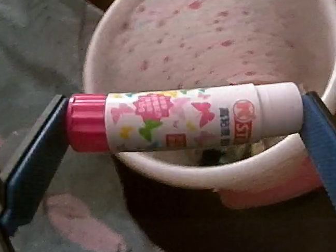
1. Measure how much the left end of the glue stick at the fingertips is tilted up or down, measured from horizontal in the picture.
down by 5°
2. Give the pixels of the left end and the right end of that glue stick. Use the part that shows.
(x=66, y=127) and (x=302, y=105)
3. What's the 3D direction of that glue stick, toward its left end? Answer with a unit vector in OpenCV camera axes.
x=-1.00, y=0.09, z=0.04
